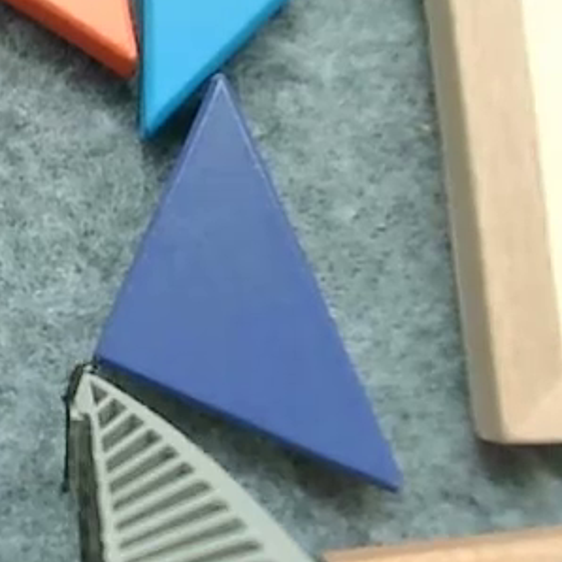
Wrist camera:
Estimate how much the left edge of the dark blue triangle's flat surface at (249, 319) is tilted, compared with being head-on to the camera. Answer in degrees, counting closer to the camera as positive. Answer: 11
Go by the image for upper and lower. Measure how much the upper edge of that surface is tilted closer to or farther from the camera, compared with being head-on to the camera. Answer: 4° farther from the camera
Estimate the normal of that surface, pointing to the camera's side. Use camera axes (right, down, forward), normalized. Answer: (0.22, -0.12, -0.97)
